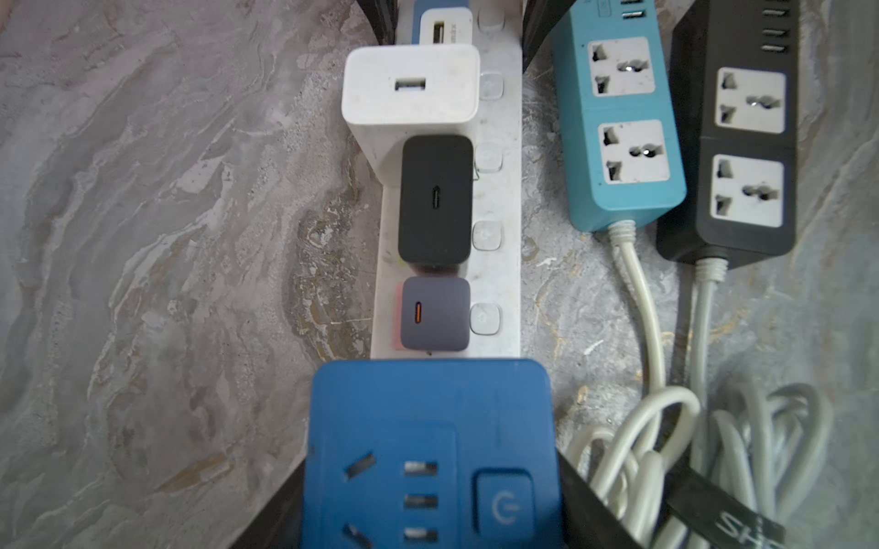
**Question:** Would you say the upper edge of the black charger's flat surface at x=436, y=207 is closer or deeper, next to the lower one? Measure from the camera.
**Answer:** deeper

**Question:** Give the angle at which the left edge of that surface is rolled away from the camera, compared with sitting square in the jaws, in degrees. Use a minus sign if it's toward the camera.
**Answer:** 5

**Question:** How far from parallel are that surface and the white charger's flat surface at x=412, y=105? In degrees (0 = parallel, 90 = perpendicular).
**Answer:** 1 degree

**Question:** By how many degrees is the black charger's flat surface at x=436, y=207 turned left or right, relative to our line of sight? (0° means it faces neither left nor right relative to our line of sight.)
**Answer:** left by 5 degrees

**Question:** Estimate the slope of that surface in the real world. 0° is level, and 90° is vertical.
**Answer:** 1 degree

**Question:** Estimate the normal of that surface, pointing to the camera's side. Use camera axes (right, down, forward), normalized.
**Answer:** [-0.07, -0.16, -0.99]

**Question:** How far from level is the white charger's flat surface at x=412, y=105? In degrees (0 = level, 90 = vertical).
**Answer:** 2 degrees

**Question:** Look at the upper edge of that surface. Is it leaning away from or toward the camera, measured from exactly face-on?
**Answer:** away

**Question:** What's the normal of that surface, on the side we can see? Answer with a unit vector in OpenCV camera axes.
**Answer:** [-0.07, -0.14, -0.99]

